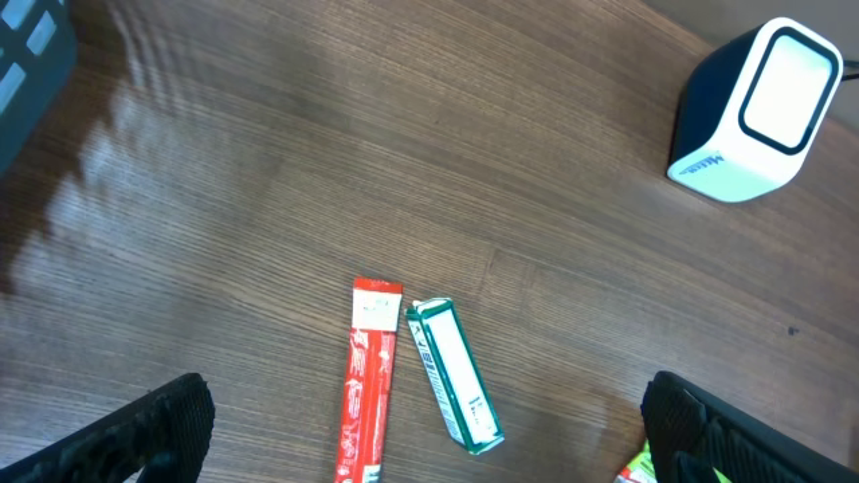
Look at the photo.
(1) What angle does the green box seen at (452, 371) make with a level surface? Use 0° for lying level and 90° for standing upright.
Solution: 1 degree
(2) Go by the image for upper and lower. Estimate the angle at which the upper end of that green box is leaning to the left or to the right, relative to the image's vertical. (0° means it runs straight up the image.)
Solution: 21 degrees left
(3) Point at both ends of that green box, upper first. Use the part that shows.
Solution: (424, 297) and (483, 452)
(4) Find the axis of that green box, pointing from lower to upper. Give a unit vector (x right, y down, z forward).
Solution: x=-0.36, y=-0.93, z=0.03
